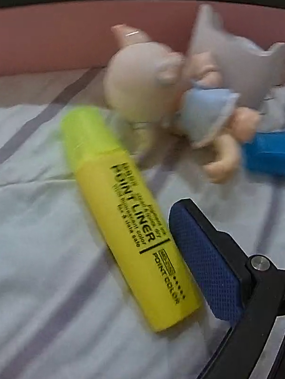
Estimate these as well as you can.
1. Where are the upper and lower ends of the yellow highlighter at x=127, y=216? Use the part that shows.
x=70, y=110 and x=179, y=321
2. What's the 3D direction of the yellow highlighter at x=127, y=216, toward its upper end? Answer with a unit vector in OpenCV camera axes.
(-0.48, -0.83, 0.27)
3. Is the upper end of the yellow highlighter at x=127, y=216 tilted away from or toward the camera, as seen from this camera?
away
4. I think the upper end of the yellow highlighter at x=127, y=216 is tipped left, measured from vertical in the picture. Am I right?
yes
